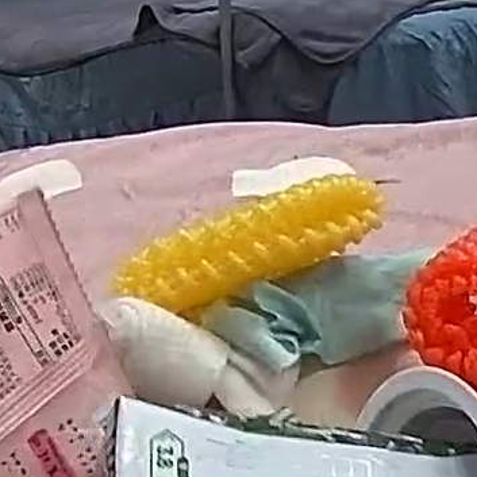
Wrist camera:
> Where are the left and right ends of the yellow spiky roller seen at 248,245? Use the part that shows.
117,298 and 381,197
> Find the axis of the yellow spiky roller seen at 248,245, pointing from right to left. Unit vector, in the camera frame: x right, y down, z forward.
[-0.93, 0.35, 0.06]
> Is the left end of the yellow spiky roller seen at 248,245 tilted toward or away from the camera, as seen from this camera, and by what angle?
3° away
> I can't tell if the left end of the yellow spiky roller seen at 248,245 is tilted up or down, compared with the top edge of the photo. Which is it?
down
